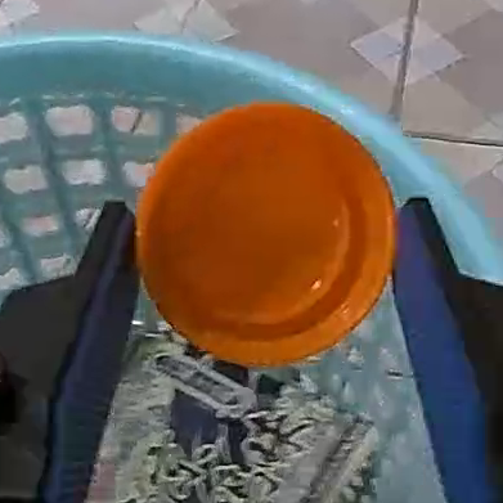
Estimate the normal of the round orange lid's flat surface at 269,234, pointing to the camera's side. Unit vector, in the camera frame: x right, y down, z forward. [0.13, 0.21, -0.97]
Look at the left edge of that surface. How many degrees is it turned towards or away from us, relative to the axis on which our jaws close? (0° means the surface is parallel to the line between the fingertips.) 8° towards us
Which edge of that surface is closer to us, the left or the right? the left edge
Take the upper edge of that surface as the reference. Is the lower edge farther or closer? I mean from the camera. farther
